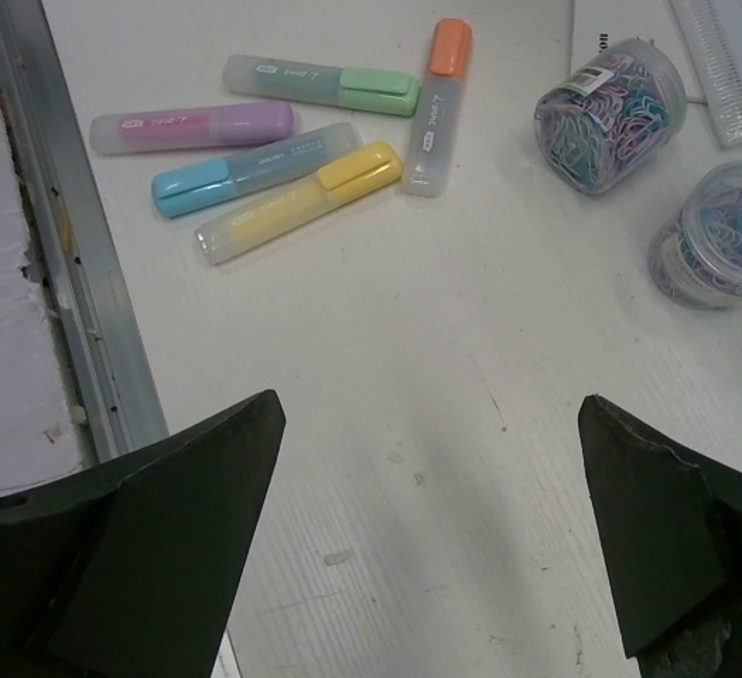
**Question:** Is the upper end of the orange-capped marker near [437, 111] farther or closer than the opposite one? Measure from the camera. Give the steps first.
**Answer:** Ends: upper [455, 18]; lower [420, 195]
Axis, lower to upper (right, down, forward): (0.19, -0.96, 0.21)
Result: farther

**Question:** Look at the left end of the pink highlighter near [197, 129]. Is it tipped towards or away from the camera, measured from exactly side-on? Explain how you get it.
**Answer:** Ends: left [89, 138]; right [294, 120]
Axis, right to left (right, down, forward): (-0.98, 0.06, 0.20)
Result: away

